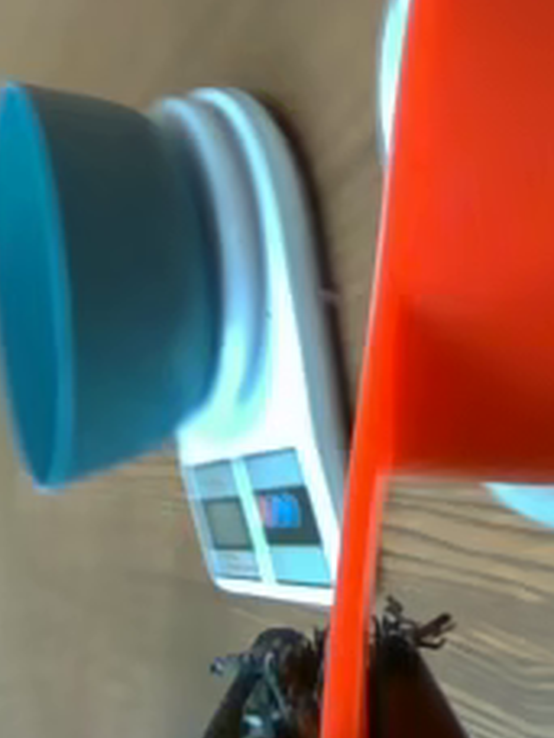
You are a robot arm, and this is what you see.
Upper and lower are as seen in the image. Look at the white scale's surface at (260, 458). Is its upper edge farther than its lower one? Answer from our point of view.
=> no
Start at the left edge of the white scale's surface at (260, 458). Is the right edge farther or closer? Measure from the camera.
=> closer
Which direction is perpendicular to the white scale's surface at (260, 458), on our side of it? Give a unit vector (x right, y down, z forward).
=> x=-0.89, y=0.21, z=-0.40
